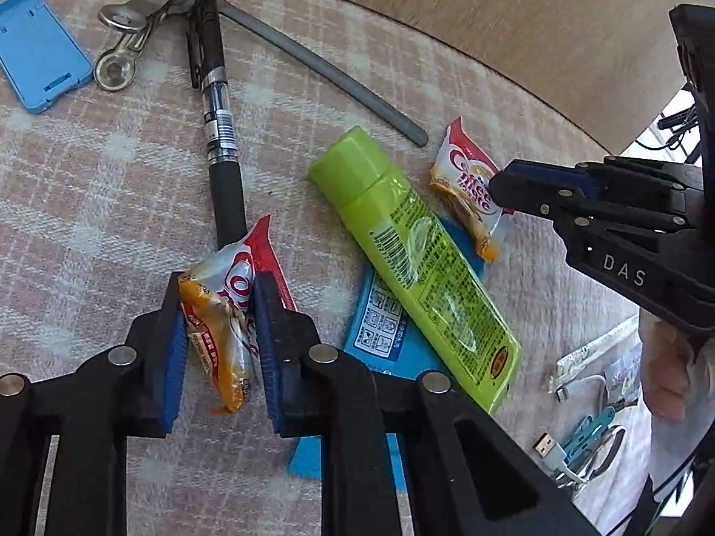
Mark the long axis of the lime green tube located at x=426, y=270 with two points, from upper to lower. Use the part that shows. x=331, y=145 and x=507, y=402
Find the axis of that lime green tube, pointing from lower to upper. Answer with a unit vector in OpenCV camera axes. [-0.59, -0.72, -0.36]
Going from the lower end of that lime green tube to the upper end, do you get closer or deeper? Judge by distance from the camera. Closer
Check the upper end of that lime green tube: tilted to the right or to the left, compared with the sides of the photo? Left
